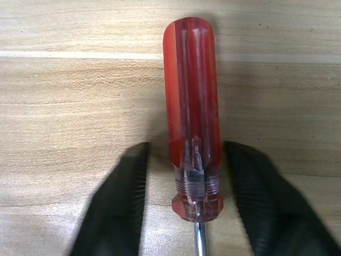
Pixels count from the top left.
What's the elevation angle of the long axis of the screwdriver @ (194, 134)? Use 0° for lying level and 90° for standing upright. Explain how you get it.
Ends: upper (189, 17); lower (198, 255)
Axis, lower to upper (right, down, forward): [-0.04, -1.00, -0.05]
Up: [-0.06, 0.02, -1.00]
Result: 2 degrees

